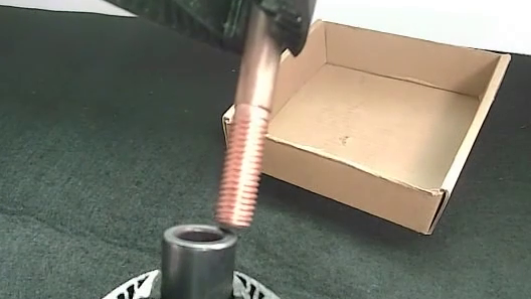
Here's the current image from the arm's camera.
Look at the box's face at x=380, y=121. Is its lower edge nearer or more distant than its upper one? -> nearer
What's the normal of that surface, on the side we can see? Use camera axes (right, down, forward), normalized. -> x=-0.06, y=-0.74, z=-0.66
